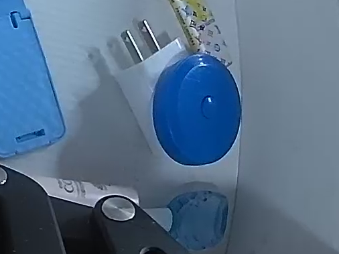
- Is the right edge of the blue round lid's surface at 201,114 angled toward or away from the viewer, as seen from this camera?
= away from the viewer
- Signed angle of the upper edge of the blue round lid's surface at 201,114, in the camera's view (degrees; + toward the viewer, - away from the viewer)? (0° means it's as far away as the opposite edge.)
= -8
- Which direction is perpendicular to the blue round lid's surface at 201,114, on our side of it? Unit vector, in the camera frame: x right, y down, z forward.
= x=0.60, y=-0.07, z=-0.80
